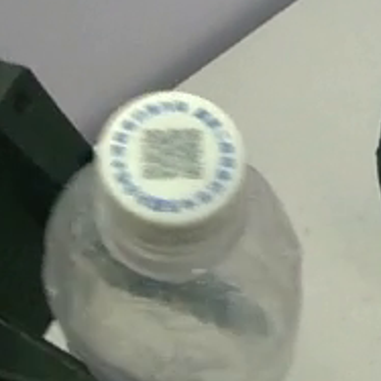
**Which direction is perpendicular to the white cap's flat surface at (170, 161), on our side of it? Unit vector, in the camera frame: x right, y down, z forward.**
[0.07, -0.30, -0.95]

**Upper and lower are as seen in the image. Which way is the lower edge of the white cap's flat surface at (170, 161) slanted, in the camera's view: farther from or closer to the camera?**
Closer to the camera

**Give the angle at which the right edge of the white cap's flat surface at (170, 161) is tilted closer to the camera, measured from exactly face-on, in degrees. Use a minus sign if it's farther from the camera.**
-3

